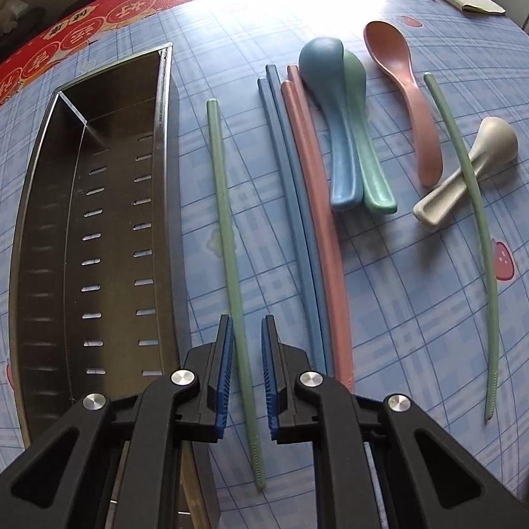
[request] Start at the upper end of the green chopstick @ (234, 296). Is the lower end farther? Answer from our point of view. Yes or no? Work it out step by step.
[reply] Ends: lower (261, 491); upper (212, 98)
Axis, upper to lower (right, down, forward): x=0.15, y=0.96, z=-0.23
Result: No.
